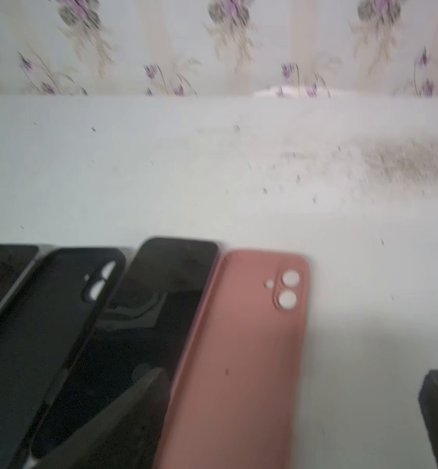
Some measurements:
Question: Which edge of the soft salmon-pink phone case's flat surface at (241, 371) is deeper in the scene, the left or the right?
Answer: left

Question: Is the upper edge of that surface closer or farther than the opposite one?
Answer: farther

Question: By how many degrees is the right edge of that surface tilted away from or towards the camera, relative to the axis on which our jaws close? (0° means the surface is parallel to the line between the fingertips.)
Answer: 2 degrees towards

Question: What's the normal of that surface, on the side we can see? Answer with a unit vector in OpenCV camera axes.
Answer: [-0.24, -0.64, -0.73]

